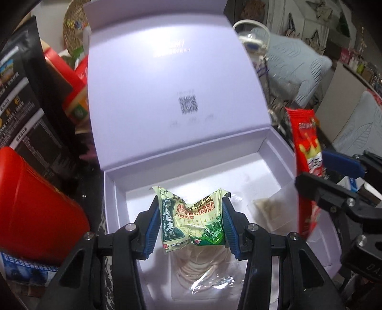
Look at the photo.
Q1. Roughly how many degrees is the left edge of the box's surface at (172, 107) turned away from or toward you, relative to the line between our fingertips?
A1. 11 degrees toward

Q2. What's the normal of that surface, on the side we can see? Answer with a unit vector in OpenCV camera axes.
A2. [0.20, 0.03, -0.98]

